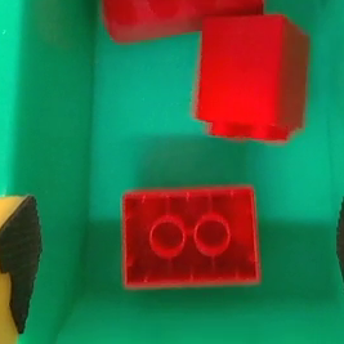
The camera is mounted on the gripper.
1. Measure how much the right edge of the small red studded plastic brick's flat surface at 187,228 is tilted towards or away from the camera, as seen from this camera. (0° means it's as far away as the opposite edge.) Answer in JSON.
{"direction": "towards", "degrees": 4}
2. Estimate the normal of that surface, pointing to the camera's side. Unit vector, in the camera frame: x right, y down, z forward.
x=-0.09, y=0.07, z=-0.99
